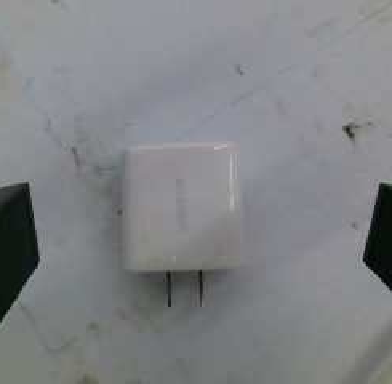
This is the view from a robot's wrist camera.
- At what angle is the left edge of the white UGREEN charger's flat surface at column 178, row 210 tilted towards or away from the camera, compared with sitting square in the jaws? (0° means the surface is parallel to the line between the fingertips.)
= Away by 4°.
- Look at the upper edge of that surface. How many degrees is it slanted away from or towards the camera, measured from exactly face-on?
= Away by 6°.
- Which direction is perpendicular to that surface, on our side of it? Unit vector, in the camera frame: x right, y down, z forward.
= (0.01, -0.15, -0.99)
